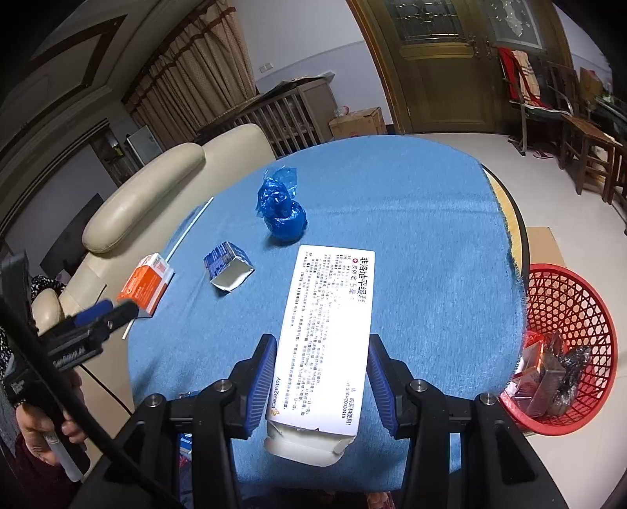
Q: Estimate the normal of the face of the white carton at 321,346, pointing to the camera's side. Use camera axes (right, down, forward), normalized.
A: (-0.12, -0.55, -0.83)
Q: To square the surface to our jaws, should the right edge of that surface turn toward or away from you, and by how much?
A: Turn it away from me by 6°.
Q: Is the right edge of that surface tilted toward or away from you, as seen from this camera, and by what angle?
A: Toward me by 5°.
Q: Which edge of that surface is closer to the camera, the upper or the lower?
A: The lower edge.
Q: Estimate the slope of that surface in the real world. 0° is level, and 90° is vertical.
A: 20°.
